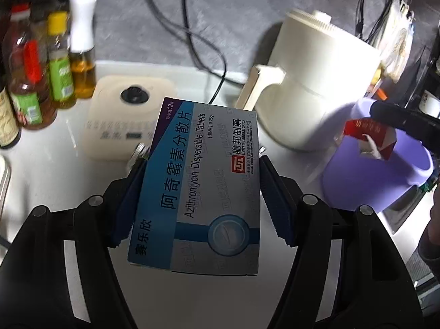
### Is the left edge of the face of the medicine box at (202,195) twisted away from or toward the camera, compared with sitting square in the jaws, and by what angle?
Toward by 8 deg

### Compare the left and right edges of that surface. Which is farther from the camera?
Right

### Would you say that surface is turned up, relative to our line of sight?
Yes

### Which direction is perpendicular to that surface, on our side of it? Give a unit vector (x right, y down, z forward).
x=0.23, y=-0.40, z=-0.89

